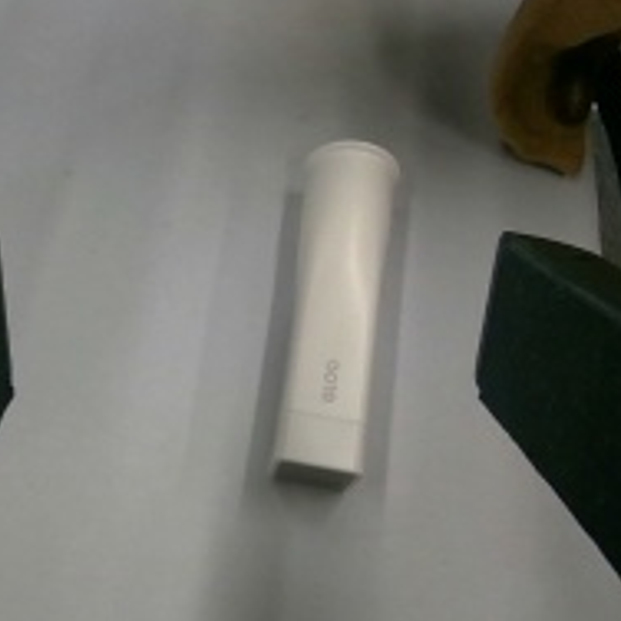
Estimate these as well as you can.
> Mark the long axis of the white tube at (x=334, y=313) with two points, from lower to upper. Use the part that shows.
(x=315, y=482) and (x=352, y=142)
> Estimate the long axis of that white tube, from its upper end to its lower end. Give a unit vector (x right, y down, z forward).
[-0.11, 0.89, -0.45]
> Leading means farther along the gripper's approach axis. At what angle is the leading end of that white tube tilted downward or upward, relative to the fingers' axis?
Upward by 47°.
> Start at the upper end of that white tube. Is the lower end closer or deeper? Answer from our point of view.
Closer.
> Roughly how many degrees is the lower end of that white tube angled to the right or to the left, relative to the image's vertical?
To the left by 6°.
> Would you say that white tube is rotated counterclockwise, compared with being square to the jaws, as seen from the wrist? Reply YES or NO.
NO
